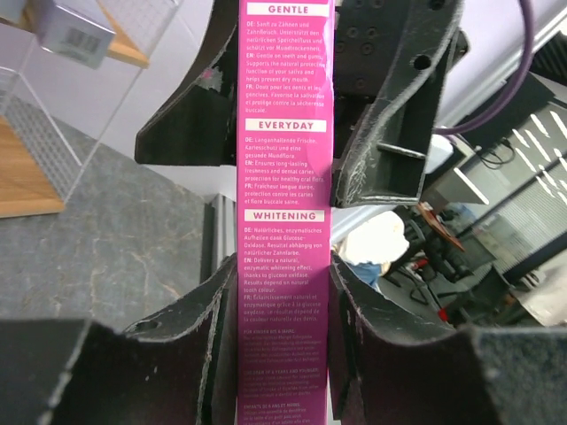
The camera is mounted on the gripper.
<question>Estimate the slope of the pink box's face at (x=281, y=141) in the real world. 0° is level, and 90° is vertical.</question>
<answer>67 degrees</answer>
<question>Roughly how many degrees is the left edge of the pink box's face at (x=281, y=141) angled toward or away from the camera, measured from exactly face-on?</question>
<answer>2 degrees toward</answer>
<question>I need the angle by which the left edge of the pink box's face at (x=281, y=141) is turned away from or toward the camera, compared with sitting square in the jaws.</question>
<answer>3 degrees toward</answer>
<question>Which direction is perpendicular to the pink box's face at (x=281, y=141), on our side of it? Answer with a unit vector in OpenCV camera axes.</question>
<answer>(0.04, 0.05, -1.00)</answer>
